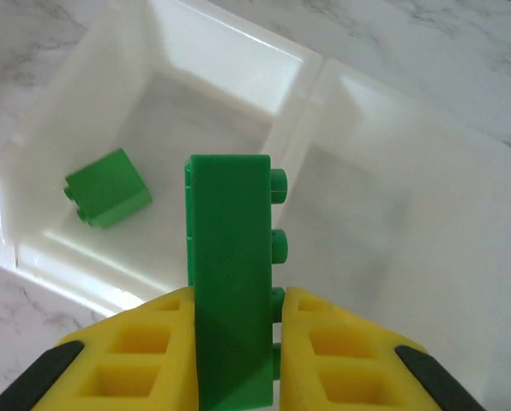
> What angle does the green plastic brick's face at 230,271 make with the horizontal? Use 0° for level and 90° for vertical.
16 deg.
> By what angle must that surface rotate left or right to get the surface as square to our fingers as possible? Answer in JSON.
{"turn": "left", "degrees": 5}
